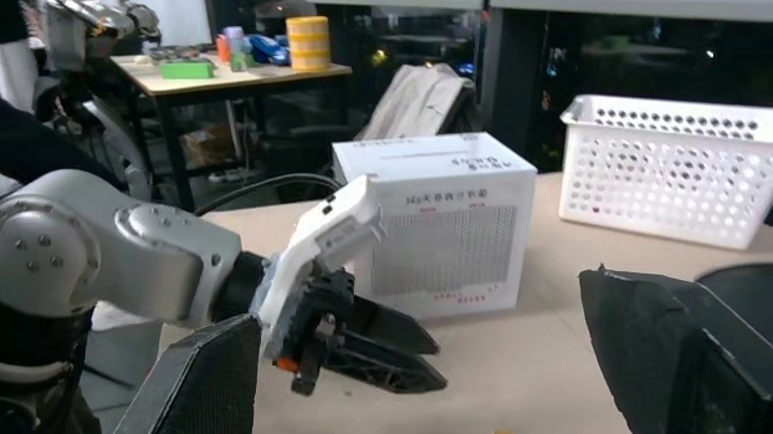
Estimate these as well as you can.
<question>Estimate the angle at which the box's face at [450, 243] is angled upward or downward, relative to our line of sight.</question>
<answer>23 deg downward</answer>
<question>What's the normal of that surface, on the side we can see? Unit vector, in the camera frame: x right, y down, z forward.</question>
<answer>(0.05, 0.33, -0.94)</answer>
